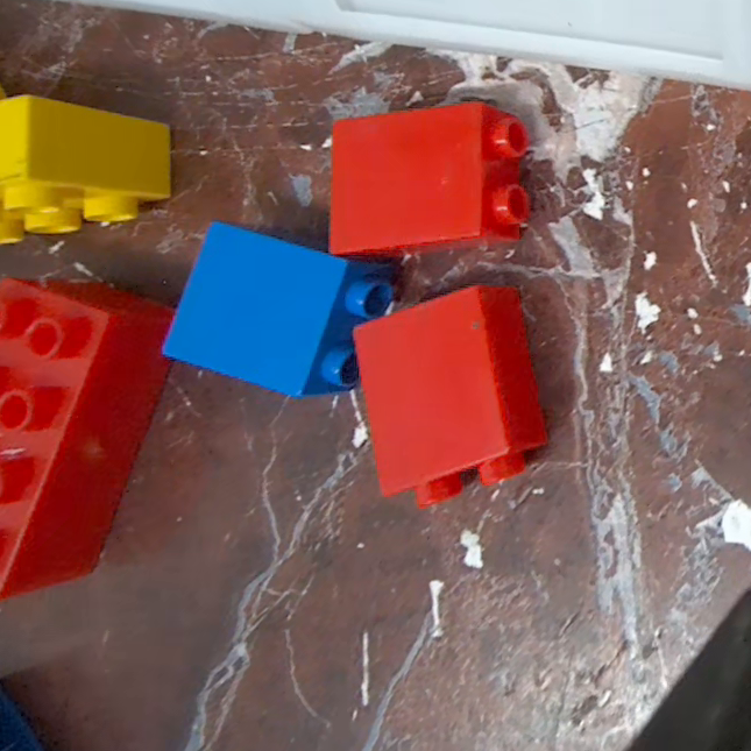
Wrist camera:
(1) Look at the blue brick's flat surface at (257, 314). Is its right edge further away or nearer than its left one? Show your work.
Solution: Normal (right, down, forward): [-0.64, 0.02, -0.77]
Result: nearer
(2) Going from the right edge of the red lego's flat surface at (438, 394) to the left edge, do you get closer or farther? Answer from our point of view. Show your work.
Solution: Normal (right, down, forward): [-0.64, 0.03, -0.77]
Result: farther
